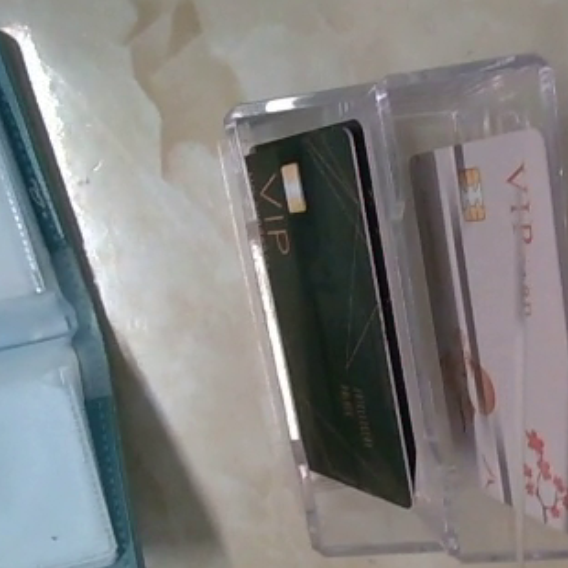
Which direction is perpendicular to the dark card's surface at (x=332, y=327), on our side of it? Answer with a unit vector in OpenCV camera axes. (-0.87, 0.20, -0.45)
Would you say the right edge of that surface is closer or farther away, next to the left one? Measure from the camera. closer
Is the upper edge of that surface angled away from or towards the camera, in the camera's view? towards the camera
